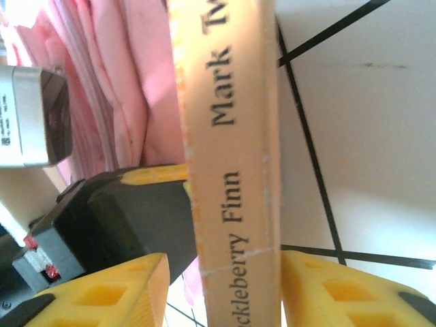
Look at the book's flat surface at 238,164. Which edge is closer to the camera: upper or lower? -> Upper.
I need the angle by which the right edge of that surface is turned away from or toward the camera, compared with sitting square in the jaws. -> 8 degrees toward.
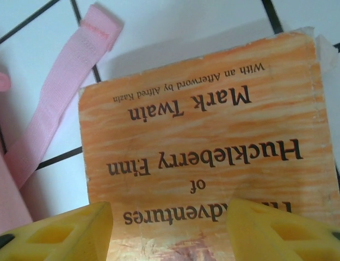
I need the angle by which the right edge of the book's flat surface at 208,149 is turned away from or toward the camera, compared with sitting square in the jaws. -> 13 degrees toward.
